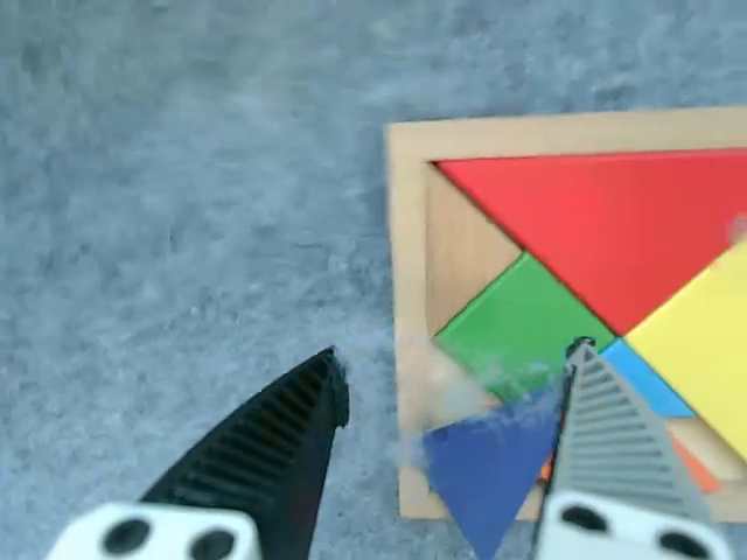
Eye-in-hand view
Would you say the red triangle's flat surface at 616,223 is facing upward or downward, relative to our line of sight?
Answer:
Downward.
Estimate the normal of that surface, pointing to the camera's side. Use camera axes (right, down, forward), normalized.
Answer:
x=-0.05, y=0.29, z=-0.96
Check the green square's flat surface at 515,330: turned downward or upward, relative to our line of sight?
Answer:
Downward.
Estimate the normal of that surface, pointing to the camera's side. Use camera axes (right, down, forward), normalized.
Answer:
x=-0.06, y=0.30, z=-0.95
